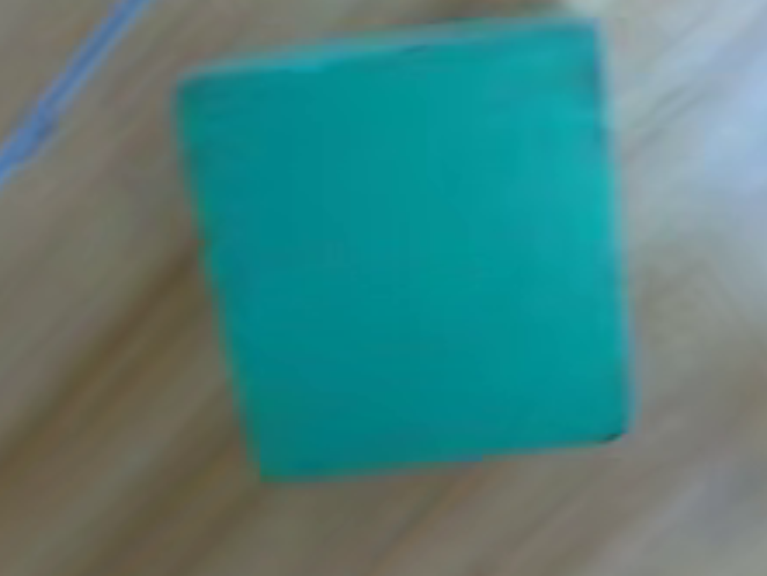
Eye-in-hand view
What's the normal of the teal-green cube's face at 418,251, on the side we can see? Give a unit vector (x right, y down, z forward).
[-0.06, 0.21, -0.98]

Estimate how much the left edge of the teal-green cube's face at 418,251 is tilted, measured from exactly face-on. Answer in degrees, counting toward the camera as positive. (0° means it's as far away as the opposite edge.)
-2

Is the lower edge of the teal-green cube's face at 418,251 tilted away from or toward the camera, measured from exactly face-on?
Away from the camera.

